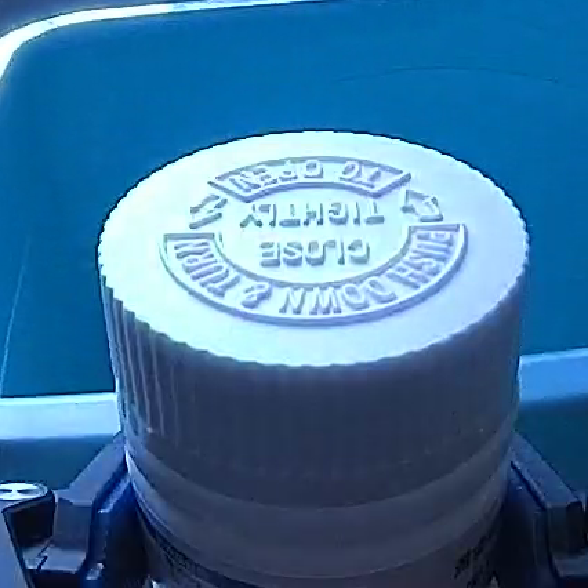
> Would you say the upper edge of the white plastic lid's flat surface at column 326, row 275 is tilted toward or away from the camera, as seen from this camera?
Away.
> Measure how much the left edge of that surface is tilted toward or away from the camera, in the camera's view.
Away by 1°.
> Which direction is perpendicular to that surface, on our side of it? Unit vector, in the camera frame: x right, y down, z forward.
(-0.03, -0.77, -0.64)
